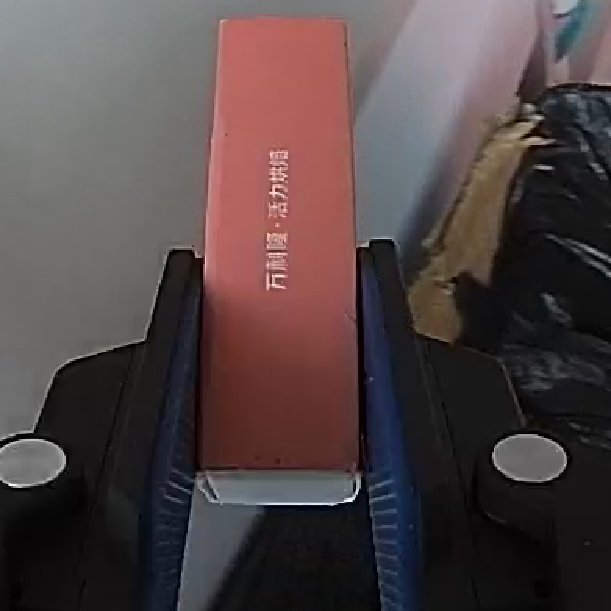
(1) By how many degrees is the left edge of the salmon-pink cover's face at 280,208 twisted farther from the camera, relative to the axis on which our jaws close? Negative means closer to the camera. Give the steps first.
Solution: Normal (right, down, forward): [0.03, -0.40, -0.92]
Line between the fingertips: [1.00, 0.00, 0.03]
Result: 0
